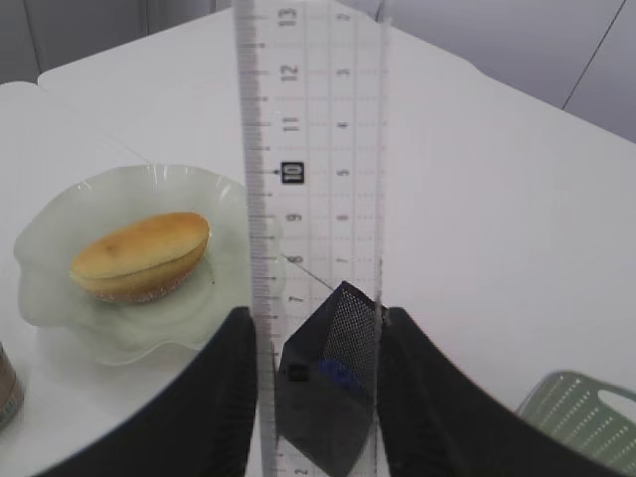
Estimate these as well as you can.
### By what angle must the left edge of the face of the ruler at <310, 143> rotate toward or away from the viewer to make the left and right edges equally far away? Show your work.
Normal (right, down, forward): x=-0.05, y=0.24, z=-0.97
Result: Turn it toward the viewer by 4 degrees

